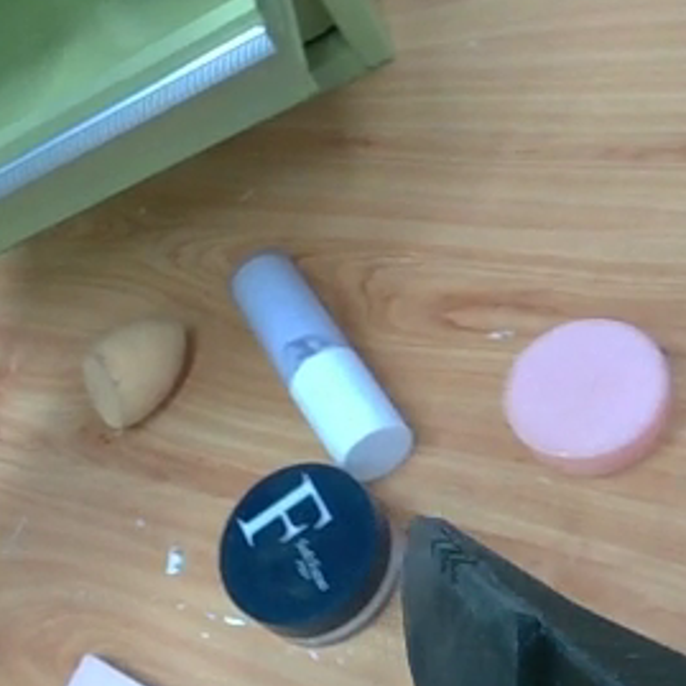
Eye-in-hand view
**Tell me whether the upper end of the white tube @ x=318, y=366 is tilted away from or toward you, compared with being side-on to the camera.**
Away.

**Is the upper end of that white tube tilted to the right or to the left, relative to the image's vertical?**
Left.

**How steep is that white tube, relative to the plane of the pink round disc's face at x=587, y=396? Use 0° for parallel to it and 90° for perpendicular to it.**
1 degree.

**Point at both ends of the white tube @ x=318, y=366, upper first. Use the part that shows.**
x=247, y=260 and x=389, y=472

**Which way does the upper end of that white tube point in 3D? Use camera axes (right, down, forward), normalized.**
(-0.44, -0.63, 0.64)

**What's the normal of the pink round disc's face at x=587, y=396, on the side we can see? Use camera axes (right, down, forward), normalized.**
(-0.42, -0.50, -0.76)

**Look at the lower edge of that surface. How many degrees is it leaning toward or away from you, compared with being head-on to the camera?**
28 degrees toward.

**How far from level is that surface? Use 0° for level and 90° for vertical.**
1 degree.

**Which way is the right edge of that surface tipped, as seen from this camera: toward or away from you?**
Toward.

